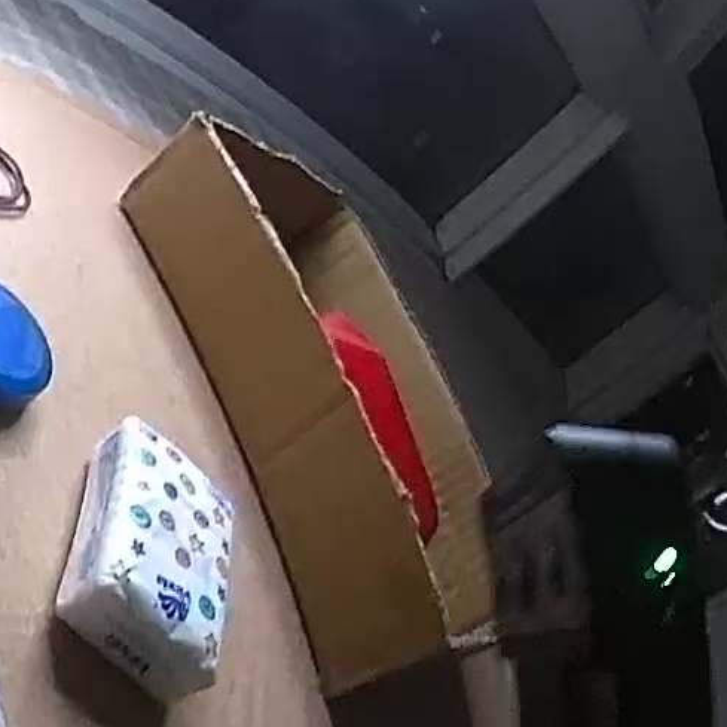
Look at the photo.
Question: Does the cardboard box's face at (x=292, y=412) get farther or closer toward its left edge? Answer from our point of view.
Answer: farther

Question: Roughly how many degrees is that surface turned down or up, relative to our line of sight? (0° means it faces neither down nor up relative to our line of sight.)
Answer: 2° up

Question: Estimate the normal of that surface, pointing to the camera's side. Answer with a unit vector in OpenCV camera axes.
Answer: x=-0.44, y=-0.07, z=-0.90

